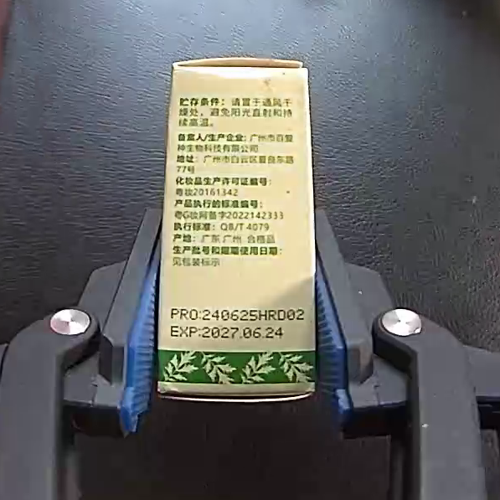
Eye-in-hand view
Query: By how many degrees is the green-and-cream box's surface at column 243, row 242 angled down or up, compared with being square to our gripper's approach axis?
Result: 40 deg up.
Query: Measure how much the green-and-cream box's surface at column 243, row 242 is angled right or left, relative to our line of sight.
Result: 2 deg right.
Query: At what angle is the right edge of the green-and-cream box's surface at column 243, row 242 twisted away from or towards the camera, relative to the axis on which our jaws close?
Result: 0 deg.
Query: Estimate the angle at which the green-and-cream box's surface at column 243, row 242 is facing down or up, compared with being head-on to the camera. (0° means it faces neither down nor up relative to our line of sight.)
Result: 8 deg up.
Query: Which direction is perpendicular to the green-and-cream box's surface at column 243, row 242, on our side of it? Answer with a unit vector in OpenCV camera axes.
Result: x=0.04, y=-0.12, z=-0.99
